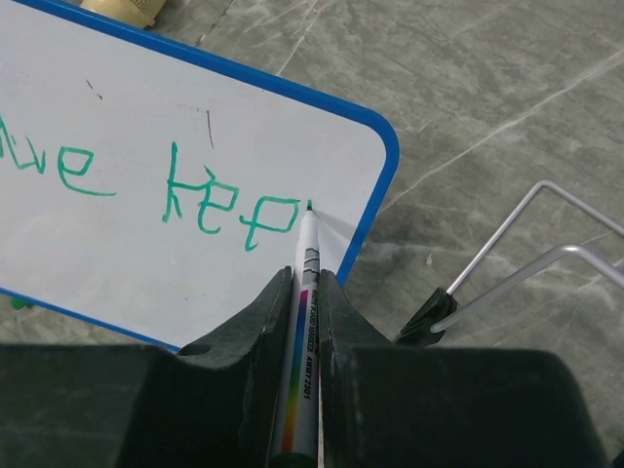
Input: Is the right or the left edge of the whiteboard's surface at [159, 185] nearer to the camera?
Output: Right
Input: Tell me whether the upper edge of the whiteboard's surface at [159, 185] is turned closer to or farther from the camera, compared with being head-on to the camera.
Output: Closer
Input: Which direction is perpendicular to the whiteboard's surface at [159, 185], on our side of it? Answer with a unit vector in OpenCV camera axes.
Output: (-0.18, 0.53, -0.83)
